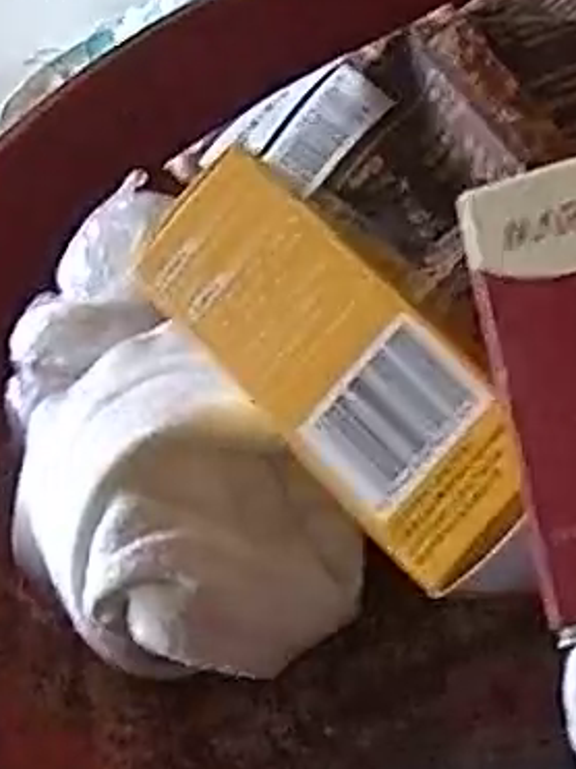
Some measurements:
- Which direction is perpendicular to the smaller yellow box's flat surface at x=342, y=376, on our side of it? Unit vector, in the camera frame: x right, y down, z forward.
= (-0.49, -0.16, -0.86)
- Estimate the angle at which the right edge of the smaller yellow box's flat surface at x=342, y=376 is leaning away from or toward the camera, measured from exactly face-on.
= Toward the camera by 27°
